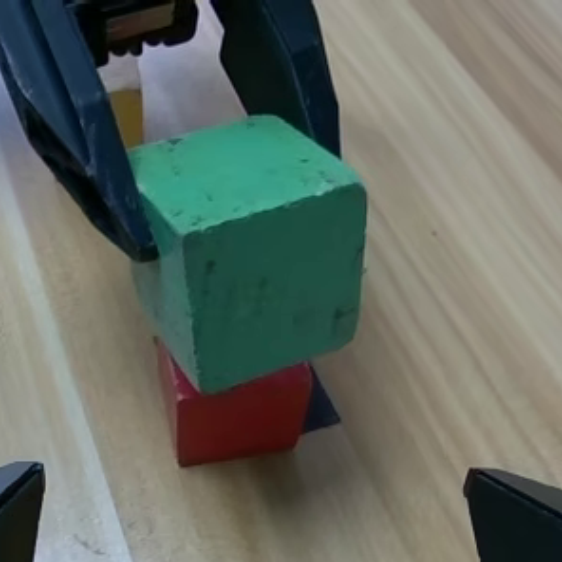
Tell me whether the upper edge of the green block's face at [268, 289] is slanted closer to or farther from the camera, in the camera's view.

closer to the camera

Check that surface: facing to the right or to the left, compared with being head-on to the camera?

to the right

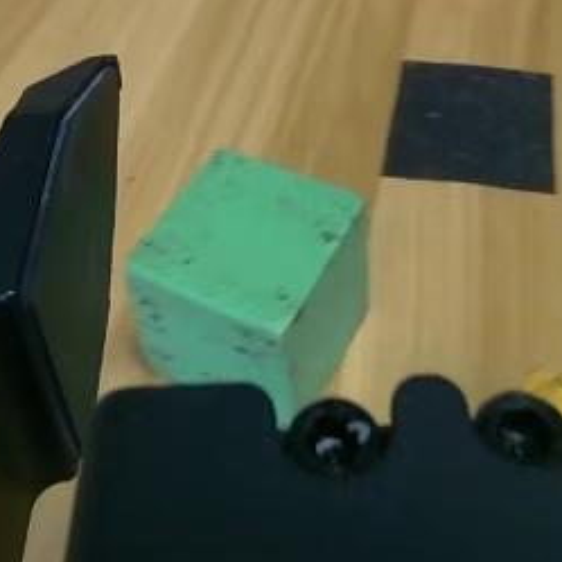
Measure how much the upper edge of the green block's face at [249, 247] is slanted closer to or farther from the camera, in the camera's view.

39 deg farther from the camera

